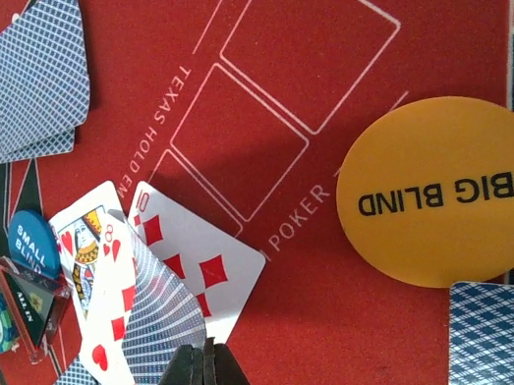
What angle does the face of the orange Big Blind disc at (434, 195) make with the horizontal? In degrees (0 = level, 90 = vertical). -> 1°
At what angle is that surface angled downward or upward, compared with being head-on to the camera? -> 4° downward
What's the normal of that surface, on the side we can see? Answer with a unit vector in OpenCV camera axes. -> x=-0.47, y=0.07, z=-0.88
